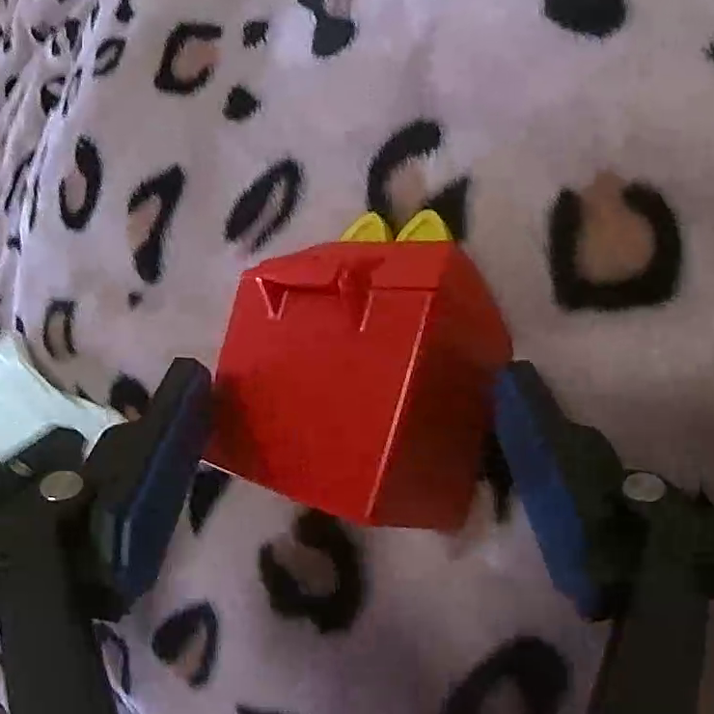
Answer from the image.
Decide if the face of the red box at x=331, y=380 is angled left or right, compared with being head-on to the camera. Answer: left
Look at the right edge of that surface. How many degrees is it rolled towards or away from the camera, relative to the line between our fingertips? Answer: towards the camera by 33°
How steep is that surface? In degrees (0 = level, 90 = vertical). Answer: 5°
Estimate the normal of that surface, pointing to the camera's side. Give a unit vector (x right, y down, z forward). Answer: x=-0.52, y=-0.18, z=-0.83
